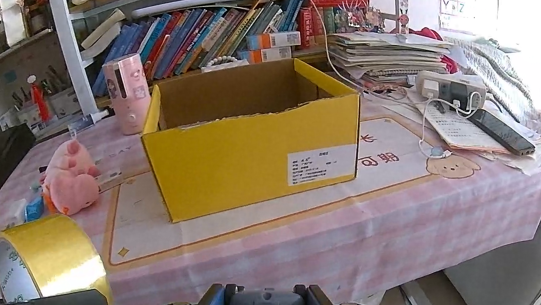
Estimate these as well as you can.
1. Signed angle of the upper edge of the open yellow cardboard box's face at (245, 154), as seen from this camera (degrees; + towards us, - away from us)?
28
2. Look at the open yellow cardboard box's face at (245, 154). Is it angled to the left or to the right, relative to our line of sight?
to the right
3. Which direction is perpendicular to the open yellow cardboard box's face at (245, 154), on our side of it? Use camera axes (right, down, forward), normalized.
[0.28, 0.46, -0.84]
